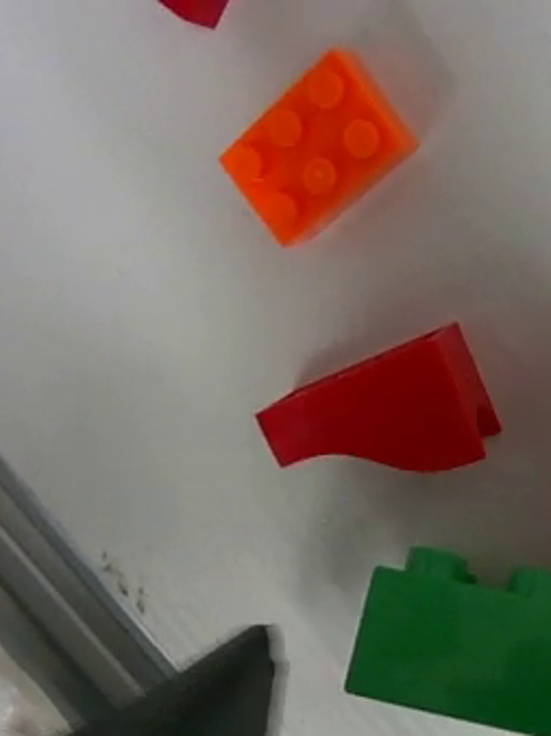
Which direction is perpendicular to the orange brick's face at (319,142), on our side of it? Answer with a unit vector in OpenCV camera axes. (-0.37, 0.19, -0.91)
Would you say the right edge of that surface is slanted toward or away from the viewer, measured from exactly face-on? toward
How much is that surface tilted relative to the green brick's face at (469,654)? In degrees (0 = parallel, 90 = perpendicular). 31°
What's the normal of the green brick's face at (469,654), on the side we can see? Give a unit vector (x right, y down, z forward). (-0.29, -0.33, -0.90)
